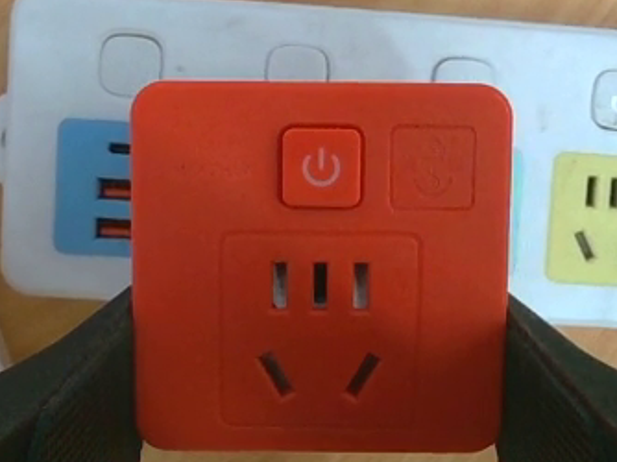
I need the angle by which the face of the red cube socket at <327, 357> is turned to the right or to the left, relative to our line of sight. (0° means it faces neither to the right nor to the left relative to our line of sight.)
1° left
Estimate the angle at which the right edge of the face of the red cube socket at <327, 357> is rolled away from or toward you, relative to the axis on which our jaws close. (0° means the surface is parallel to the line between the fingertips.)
0°
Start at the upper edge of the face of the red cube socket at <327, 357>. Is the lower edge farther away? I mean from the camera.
yep
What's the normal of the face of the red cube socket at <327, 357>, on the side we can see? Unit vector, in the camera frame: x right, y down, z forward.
(-0.04, 0.15, -0.99)
